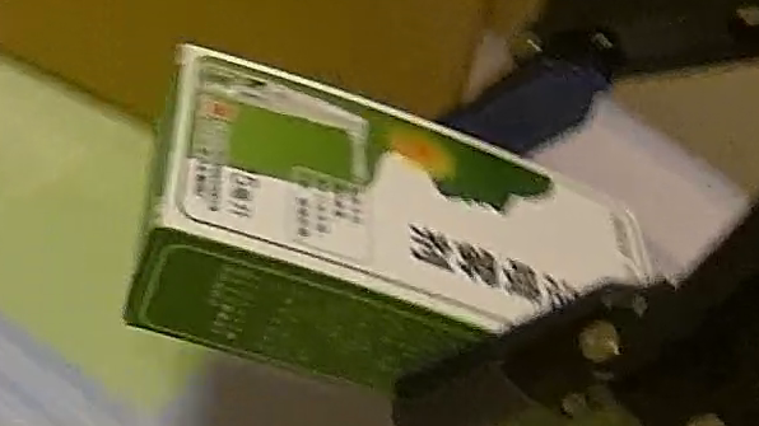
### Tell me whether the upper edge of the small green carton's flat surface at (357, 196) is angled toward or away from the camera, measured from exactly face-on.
away from the camera

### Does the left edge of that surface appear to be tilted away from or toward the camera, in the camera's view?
toward the camera

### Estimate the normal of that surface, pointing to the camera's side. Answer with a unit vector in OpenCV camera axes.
x=0.39, y=-0.60, z=-0.70

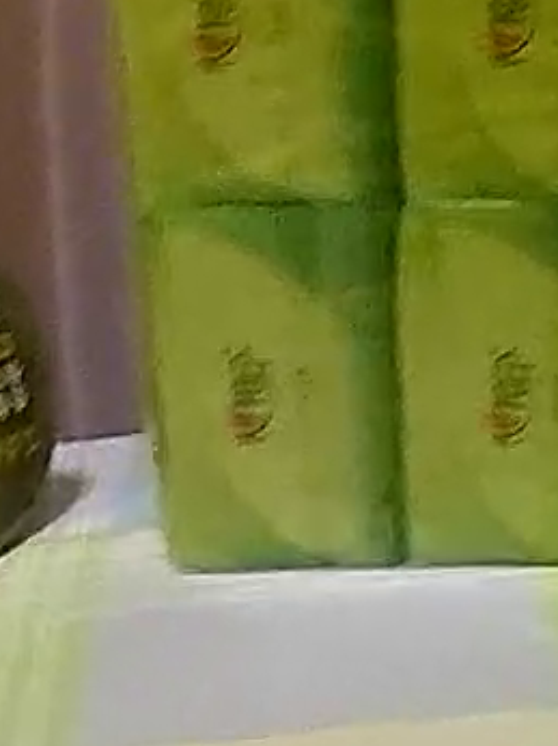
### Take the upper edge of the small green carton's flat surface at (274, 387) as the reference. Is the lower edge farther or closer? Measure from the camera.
farther

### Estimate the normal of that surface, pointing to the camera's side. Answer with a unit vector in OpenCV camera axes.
x=-0.09, y=0.28, z=-0.96

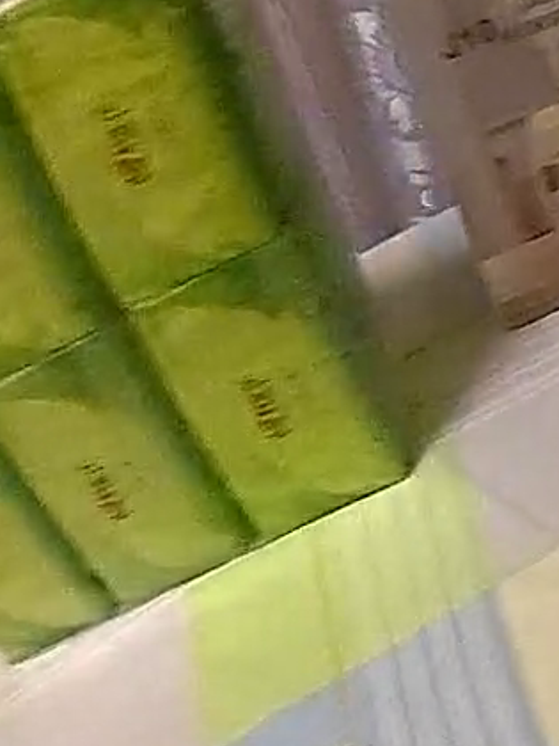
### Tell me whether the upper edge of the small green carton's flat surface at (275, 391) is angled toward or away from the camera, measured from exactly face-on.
toward the camera

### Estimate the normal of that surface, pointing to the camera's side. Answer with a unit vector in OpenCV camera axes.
x=-0.04, y=0.58, z=-0.82

